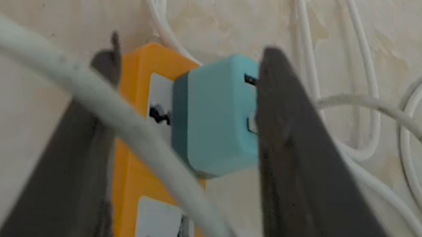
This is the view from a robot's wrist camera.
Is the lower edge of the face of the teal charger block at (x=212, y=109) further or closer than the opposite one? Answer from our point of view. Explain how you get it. Normal (right, down, forward): x=-0.68, y=-0.16, z=-0.71
Result: closer
